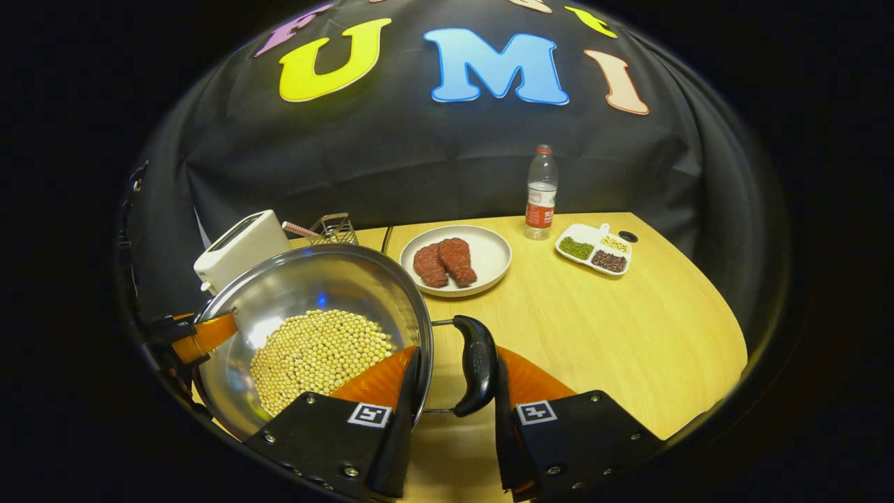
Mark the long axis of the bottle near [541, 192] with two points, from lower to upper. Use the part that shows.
[536, 240] and [543, 144]

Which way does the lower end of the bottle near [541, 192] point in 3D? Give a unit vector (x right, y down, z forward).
[0.03, 0.90, 0.43]

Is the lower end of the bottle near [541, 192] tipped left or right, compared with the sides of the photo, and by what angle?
left by 4 degrees

